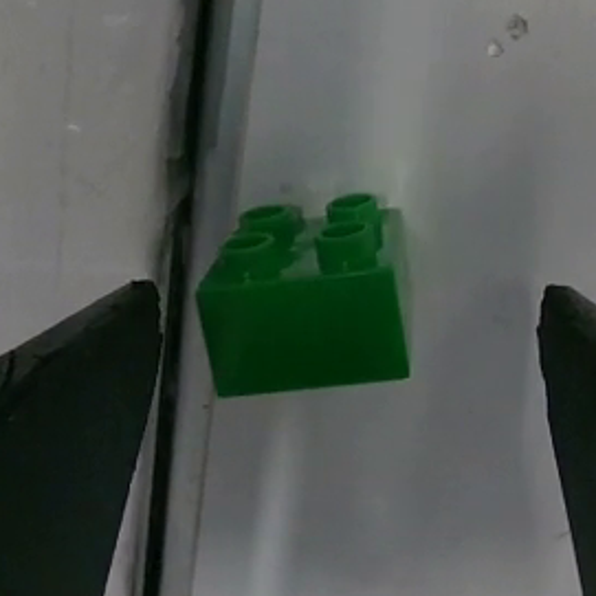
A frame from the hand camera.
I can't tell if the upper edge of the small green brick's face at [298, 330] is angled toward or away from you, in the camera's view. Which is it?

toward

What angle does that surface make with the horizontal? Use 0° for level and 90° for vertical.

3 deg

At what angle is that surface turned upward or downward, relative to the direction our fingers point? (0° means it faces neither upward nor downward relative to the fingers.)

32 deg up

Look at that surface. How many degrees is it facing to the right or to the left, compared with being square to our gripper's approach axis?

5 deg left

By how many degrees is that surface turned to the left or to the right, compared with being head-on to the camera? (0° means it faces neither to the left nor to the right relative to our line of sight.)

11 deg left

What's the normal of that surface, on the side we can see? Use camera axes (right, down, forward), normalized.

[-0.16, 0.42, -0.89]

